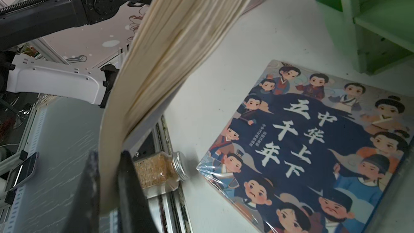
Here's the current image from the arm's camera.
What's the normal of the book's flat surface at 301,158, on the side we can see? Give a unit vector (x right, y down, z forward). x=-0.34, y=-0.46, z=-0.82
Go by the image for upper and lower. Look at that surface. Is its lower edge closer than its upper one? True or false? True.
